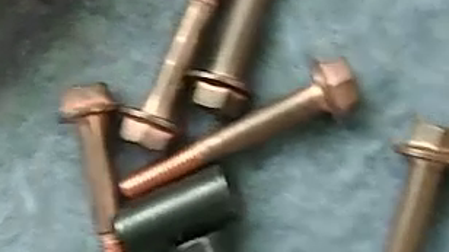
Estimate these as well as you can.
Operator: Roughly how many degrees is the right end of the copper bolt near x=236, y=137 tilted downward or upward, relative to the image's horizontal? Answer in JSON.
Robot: {"direction": "up", "degrees": 25}
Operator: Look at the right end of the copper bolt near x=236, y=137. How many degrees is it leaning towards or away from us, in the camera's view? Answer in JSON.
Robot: {"direction": "towards", "degrees": 10}
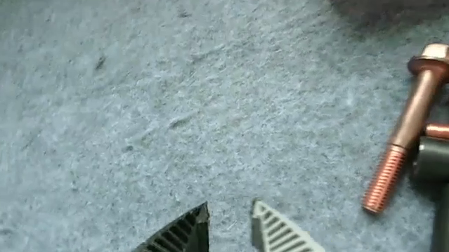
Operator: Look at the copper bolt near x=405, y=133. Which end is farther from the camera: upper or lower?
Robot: the upper end
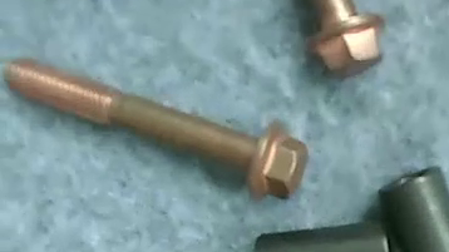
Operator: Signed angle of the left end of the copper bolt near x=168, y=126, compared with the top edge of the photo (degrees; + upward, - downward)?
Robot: 19
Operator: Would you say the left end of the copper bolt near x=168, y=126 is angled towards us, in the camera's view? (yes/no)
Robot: no
